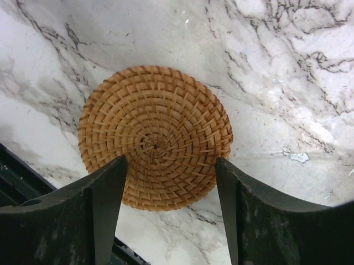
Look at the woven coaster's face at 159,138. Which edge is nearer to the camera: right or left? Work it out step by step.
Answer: Normal (right, down, forward): [-0.08, 0.27, -0.96]
Result: right
